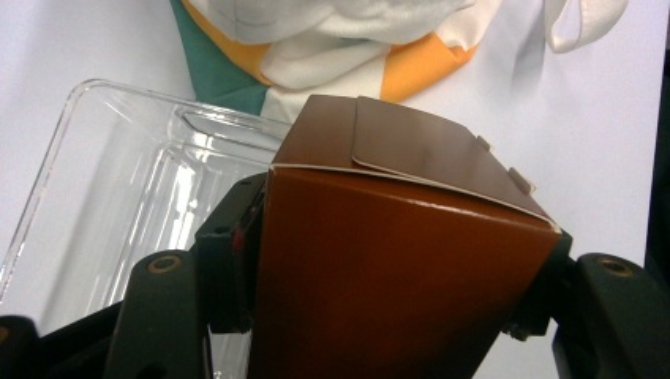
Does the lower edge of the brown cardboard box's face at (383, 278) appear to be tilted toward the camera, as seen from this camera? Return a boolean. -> False
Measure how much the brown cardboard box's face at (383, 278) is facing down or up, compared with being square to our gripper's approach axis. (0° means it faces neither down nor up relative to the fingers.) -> Down by 7°.
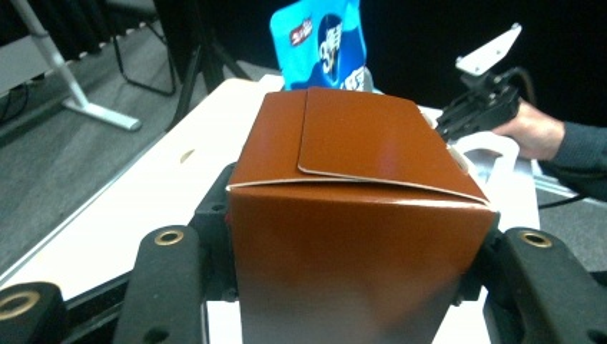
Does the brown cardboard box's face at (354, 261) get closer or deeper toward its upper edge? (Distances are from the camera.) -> Closer.
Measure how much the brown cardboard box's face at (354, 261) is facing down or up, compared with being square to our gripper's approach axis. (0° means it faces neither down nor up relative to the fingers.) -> Down by 13°.
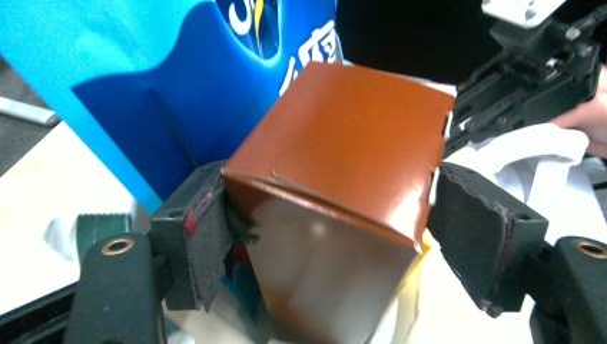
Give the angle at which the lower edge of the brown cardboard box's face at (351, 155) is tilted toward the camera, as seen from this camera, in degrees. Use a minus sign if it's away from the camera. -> 41
